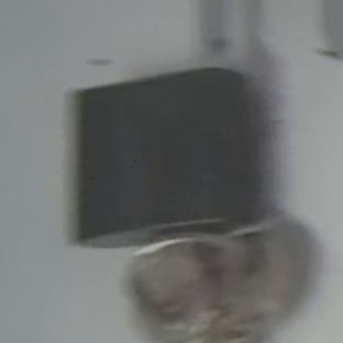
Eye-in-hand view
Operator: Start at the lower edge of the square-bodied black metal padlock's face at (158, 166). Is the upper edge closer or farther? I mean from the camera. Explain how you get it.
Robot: Normal (right, down, forward): x=-0.65, y=-0.20, z=-0.73
Result: Farther.
